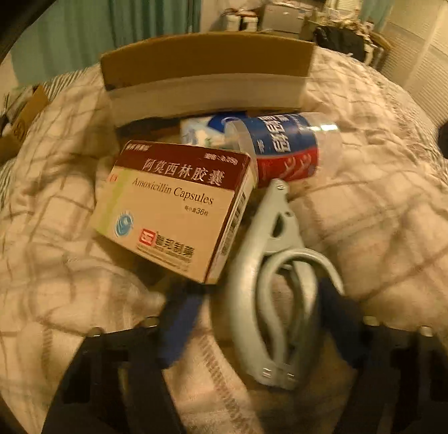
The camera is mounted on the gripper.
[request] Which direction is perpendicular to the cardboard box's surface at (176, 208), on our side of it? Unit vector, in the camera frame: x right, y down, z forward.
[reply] (-0.27, -0.35, -0.90)
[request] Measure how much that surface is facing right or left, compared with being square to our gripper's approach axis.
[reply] 9° left
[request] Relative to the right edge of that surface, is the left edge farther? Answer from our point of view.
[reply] Yes
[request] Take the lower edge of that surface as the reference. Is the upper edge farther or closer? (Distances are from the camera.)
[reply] Farther
